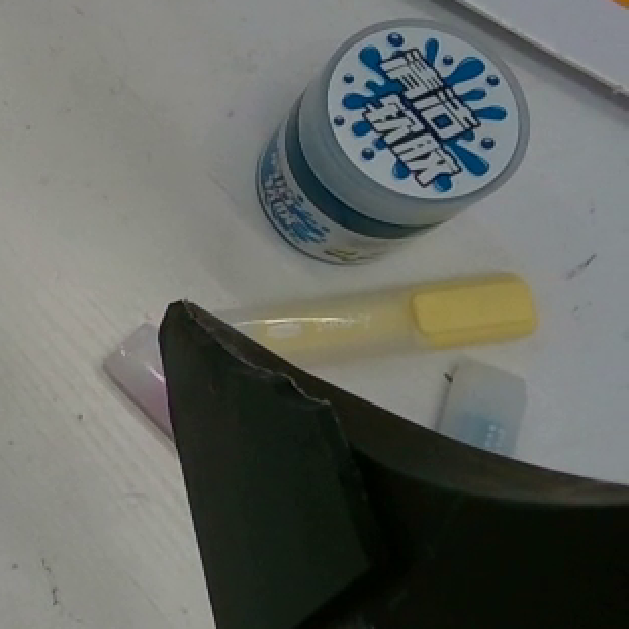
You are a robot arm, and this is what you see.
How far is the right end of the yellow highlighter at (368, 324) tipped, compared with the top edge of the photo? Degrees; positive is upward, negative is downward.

6

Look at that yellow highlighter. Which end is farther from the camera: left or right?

the right end

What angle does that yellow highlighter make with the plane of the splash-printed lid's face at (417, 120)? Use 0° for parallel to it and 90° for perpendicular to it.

6 degrees

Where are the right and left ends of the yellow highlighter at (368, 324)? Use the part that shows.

(535, 307) and (224, 338)

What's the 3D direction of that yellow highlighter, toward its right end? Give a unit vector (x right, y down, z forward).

x=0.96, y=-0.12, z=0.26

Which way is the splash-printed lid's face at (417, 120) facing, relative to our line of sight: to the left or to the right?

to the right

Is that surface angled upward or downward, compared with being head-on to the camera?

upward

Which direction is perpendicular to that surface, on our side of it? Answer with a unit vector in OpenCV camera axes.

x=0.33, y=-0.18, z=-0.93

